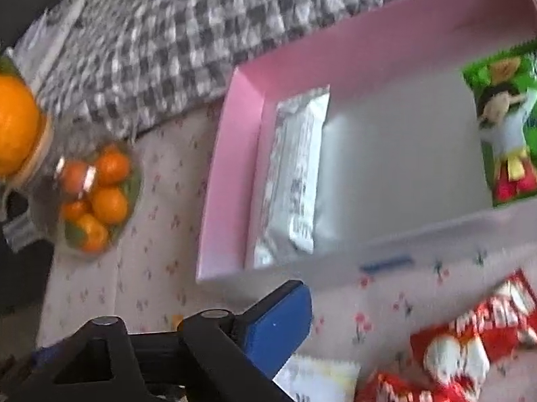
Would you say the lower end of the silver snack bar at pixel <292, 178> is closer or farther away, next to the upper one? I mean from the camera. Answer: closer
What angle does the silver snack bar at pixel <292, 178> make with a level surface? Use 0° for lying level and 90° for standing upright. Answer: 1 deg
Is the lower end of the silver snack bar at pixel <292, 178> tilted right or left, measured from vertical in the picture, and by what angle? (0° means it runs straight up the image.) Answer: left by 6 deg
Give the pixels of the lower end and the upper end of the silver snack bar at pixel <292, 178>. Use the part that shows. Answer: <283, 272> and <304, 85>
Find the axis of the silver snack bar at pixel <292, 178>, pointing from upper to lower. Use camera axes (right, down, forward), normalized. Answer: x=-0.11, y=0.87, z=-0.49
